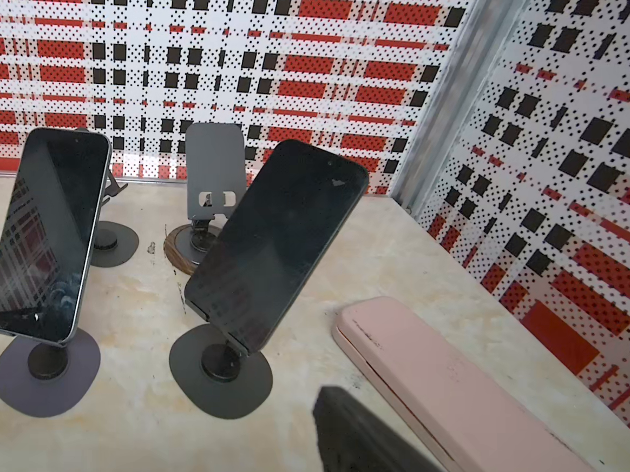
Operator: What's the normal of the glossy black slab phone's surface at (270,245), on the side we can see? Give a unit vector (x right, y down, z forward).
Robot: [-0.11, -0.29, -0.95]
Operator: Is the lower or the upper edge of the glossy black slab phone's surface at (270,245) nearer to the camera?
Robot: Lower.
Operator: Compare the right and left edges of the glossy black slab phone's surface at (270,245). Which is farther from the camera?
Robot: Left.
